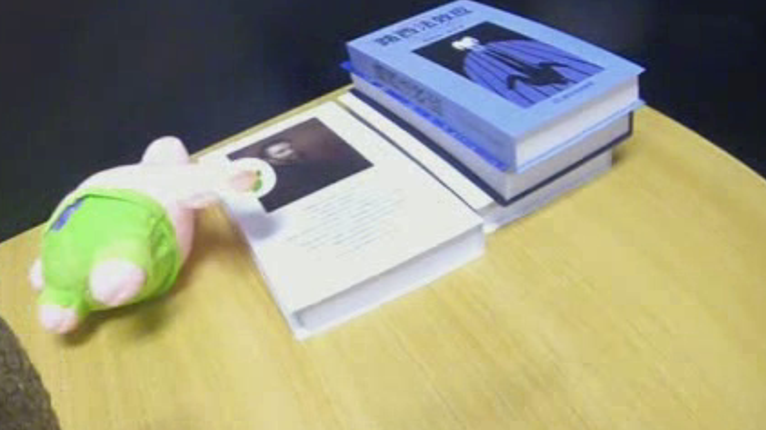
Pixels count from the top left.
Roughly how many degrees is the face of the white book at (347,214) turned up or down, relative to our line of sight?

50° up

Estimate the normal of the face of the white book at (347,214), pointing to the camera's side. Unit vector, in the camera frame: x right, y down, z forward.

[-0.13, -0.75, -0.65]

